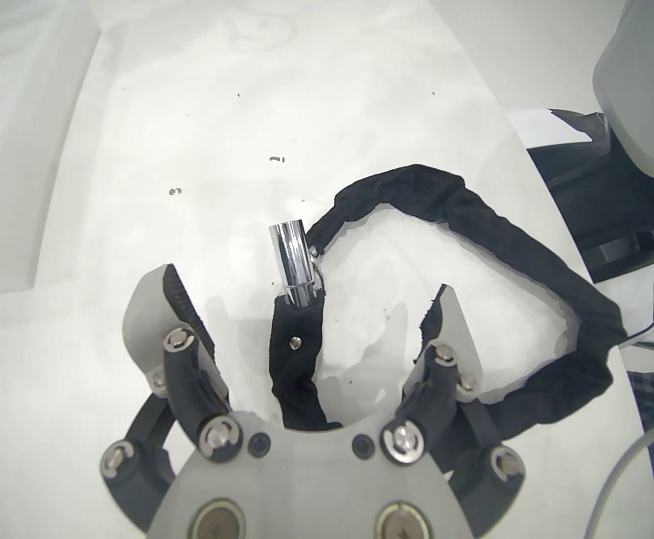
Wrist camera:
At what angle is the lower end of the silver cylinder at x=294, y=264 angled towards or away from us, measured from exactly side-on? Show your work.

Ends: lower x=304, y=306; upper x=284, y=222
Axis, upper to lower (right, down, forward): (0.22, 0.97, 0.09)
Result: 3° away from us

